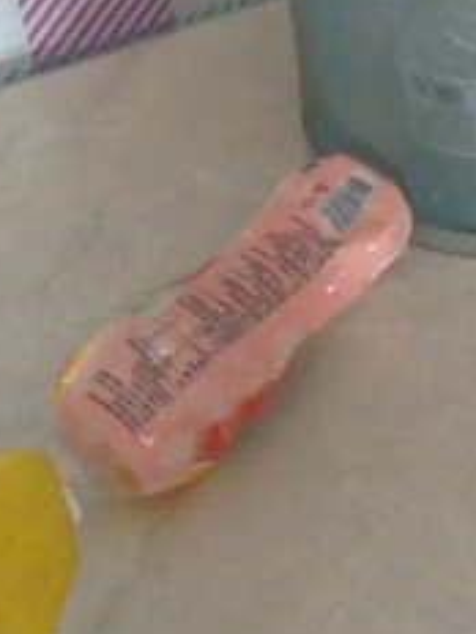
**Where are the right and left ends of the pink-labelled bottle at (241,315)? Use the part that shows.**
(384,176) and (81,471)

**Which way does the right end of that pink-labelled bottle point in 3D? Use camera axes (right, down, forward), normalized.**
x=0.63, y=-0.63, z=0.45

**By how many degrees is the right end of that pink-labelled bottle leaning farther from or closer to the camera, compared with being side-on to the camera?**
Farther by 28 degrees.

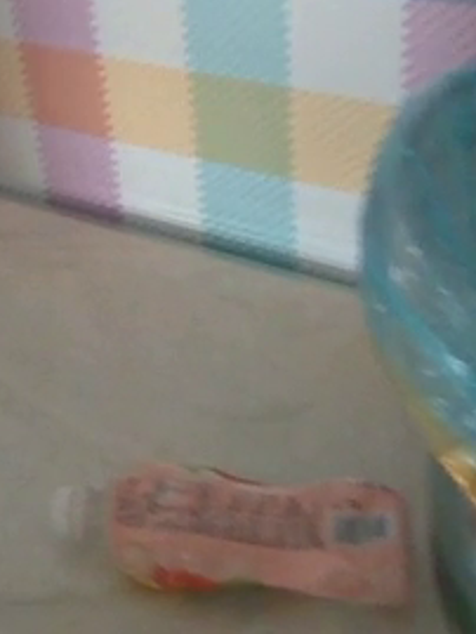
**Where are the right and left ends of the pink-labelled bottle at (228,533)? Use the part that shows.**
(412,547) and (53,519)

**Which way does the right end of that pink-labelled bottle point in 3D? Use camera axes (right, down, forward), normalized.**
x=0.99, y=0.00, z=-0.13

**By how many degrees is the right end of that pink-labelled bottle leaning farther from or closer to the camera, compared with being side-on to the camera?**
Closer by 8 degrees.

